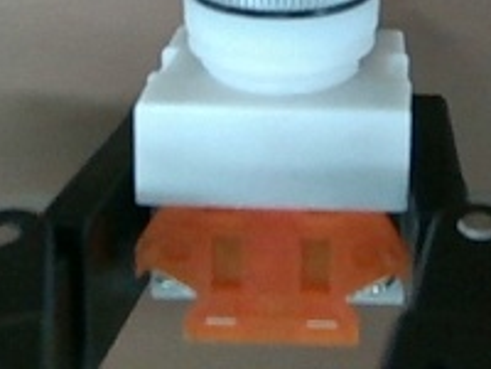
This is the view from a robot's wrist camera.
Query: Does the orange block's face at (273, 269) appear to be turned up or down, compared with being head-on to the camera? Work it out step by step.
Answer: Normal (right, down, forward): (-0.05, 0.42, -0.91)
Result: down
